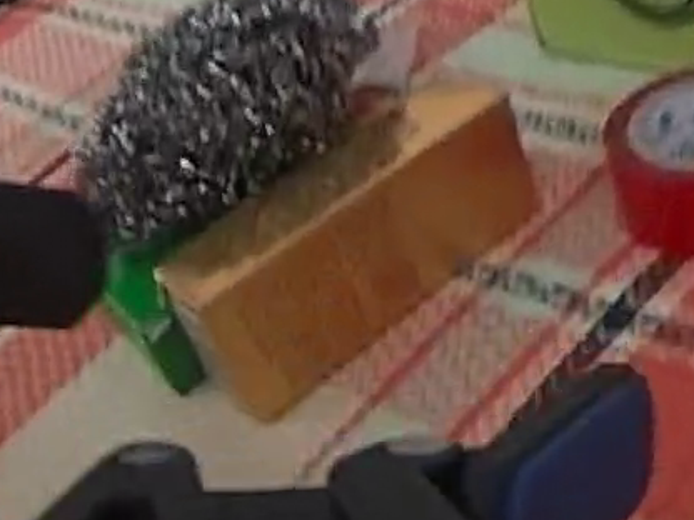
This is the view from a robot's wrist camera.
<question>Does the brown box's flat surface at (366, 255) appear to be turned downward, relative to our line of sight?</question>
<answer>yes</answer>
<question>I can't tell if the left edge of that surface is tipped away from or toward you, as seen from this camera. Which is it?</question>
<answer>toward</answer>
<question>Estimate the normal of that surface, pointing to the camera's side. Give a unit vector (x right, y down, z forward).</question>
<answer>[0.50, 0.27, -0.82]</answer>
